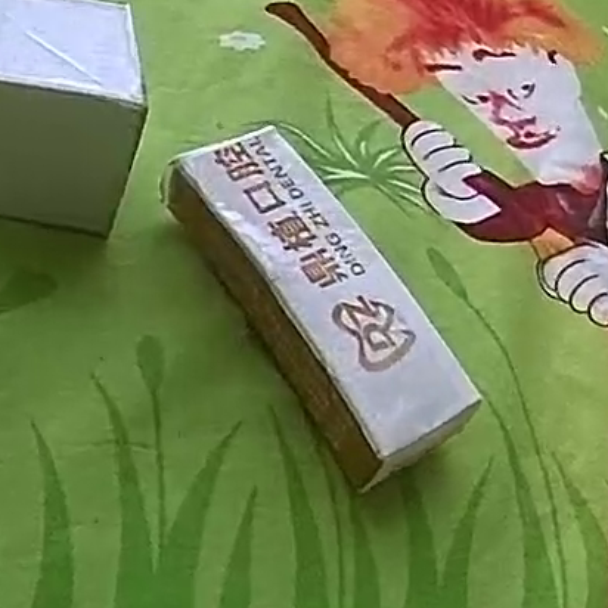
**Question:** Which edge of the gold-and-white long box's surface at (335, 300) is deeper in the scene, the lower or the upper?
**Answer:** The upper edge

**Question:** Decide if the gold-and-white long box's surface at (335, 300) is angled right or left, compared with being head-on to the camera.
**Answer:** Right

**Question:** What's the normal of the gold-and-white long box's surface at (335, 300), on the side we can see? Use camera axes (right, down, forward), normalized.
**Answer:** [0.31, -0.59, -0.75]

